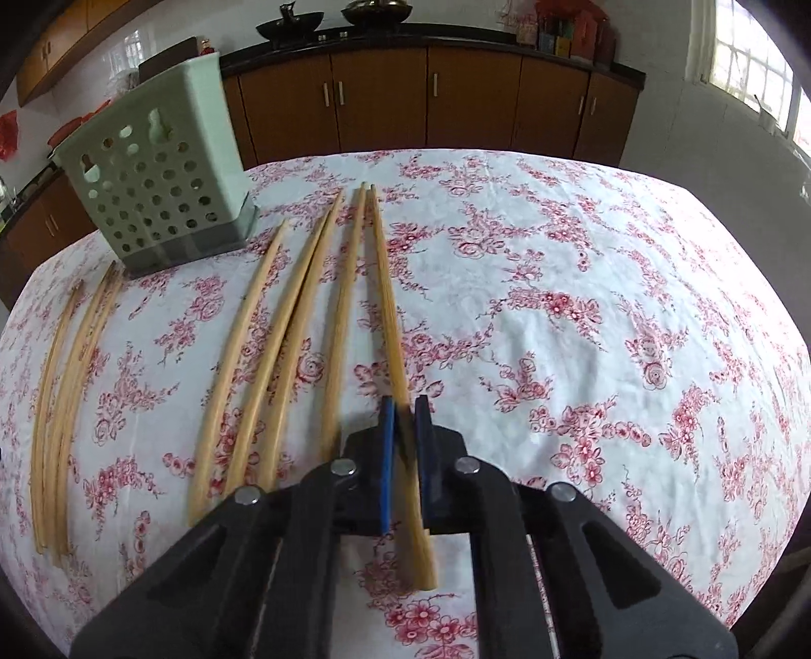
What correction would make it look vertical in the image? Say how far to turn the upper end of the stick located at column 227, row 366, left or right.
Turn it 17° left.

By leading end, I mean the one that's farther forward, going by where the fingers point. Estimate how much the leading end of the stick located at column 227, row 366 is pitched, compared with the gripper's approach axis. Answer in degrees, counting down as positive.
-40

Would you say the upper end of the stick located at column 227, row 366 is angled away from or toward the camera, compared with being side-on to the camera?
Away.

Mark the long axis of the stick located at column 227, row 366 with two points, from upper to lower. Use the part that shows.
column 286, row 220 and column 195, row 518

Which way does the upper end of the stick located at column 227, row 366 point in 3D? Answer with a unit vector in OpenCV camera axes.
x=0.02, y=-0.82, z=0.58

